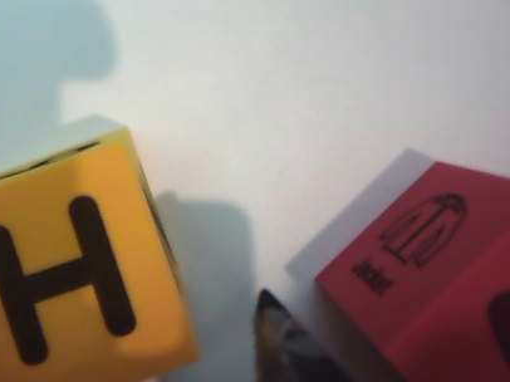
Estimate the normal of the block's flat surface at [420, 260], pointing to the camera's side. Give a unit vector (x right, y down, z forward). (-0.68, -0.69, -0.25)
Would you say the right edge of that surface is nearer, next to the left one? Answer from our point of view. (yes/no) Yes.
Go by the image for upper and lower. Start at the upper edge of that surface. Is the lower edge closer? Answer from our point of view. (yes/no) Yes.
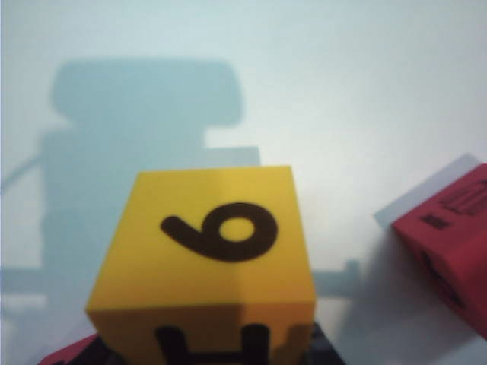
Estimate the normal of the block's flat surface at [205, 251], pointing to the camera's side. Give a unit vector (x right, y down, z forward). (-0.07, -0.75, -0.66)
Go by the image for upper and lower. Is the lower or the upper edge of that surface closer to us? Lower.
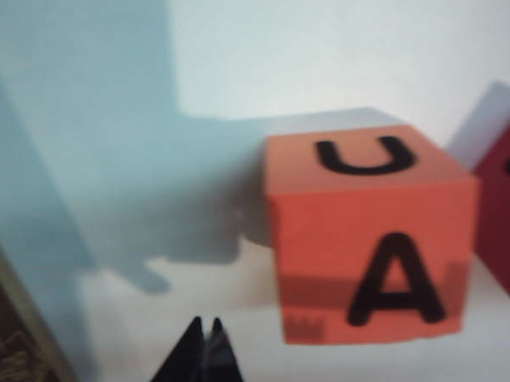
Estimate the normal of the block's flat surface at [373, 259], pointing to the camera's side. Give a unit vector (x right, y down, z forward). (-0.06, 0.41, -0.91)
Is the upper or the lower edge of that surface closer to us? Upper.
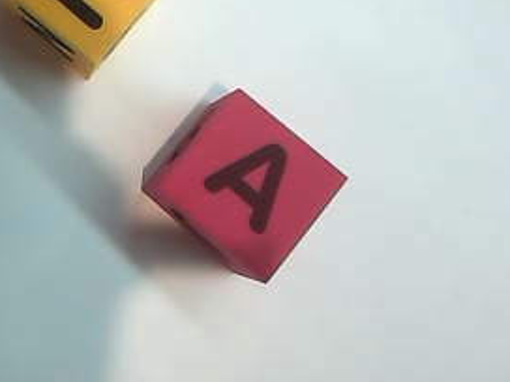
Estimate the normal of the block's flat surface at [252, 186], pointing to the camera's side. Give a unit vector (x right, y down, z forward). (0.25, -0.02, -0.97)
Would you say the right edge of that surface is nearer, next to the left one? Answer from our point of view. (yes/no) No.
